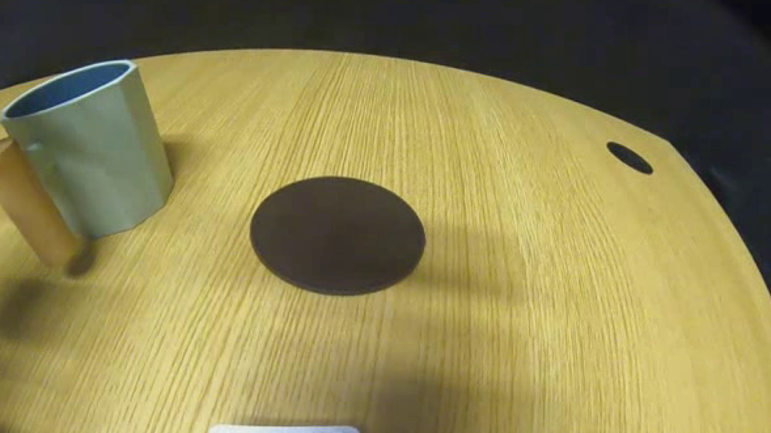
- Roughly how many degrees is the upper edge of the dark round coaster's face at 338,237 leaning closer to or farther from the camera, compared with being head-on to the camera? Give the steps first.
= Normal (right, down, forward): [0.16, -0.71, -0.68]
Result: 43 degrees farther
